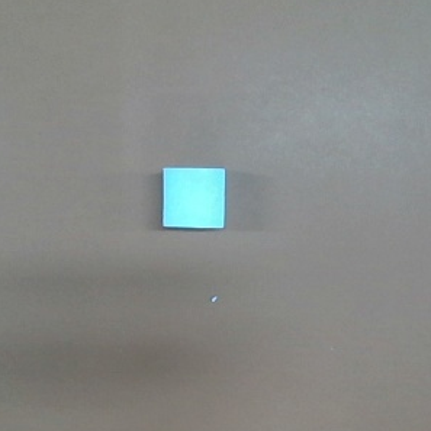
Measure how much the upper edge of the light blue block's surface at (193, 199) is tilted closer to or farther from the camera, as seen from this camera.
0°
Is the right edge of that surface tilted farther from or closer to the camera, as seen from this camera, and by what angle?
4° closer
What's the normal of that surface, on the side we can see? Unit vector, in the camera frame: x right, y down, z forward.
(-0.03, 0.03, -1.00)
